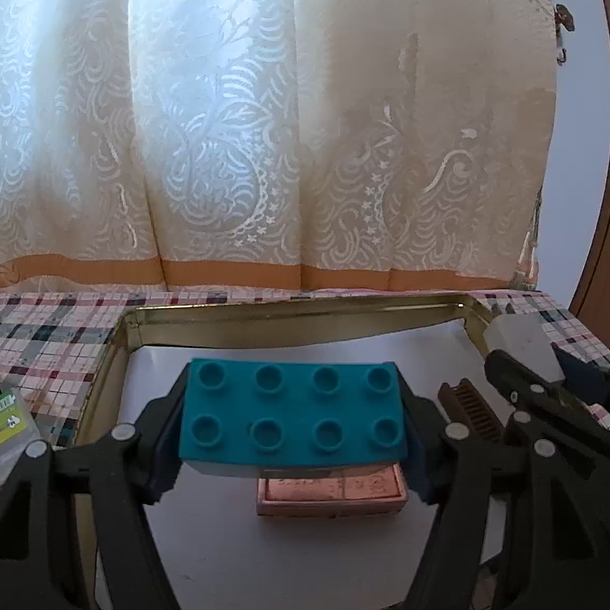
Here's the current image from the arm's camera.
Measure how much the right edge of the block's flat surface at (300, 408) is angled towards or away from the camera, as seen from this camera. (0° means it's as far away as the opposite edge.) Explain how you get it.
Normal (right, down, forward): (0.12, -0.48, -0.87)
Result: 6 deg away from the camera

